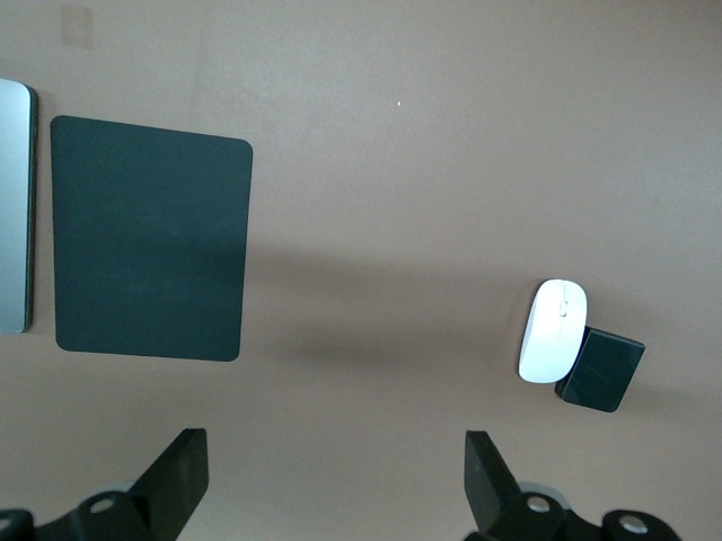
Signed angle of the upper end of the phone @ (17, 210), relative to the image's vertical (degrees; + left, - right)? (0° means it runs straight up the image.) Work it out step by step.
Ends: upper (21, 83); lower (13, 333)
Result: -2
